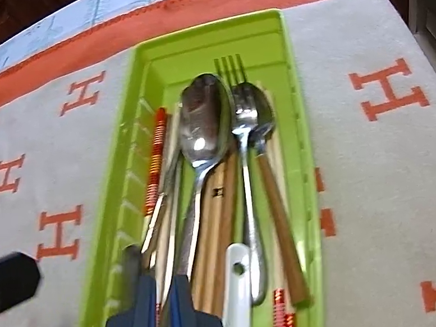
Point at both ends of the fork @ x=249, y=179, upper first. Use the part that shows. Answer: x=234, y=55 and x=255, y=305
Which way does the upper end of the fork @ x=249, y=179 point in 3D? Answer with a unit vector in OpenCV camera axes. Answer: [-0.05, -0.91, 0.41]
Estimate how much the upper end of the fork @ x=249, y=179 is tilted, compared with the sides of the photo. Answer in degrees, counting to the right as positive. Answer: -5
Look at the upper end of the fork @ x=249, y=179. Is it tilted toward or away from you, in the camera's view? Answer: Away from me
